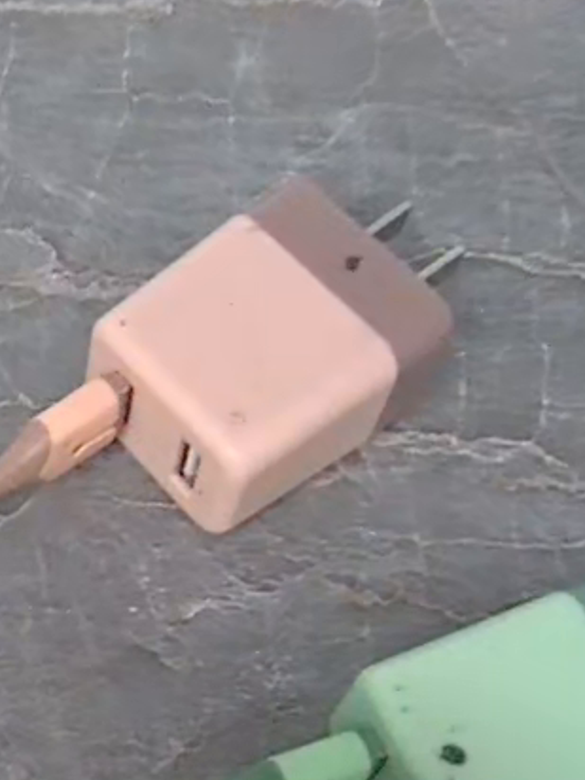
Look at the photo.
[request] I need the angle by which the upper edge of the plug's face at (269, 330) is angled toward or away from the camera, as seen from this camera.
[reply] 35° away
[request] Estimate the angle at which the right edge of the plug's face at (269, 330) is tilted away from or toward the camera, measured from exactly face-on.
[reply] 9° away
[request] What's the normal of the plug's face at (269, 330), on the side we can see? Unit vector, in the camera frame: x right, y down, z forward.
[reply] [0.14, -0.54, -0.83]
